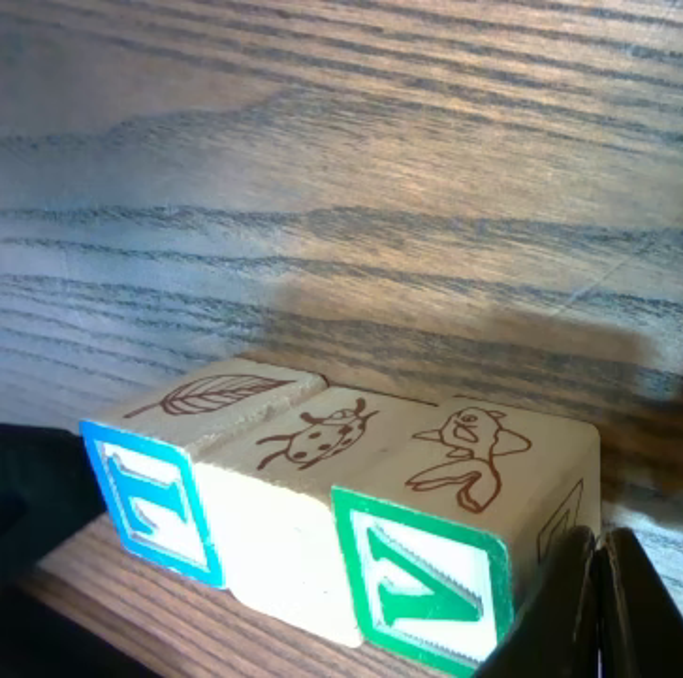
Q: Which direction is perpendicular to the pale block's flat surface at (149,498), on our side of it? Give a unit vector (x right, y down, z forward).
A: x=-0.68, y=0.32, z=-0.66
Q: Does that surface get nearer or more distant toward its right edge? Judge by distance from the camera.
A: nearer
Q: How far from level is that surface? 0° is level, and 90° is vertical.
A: 2 degrees
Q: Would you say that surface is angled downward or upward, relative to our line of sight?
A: downward
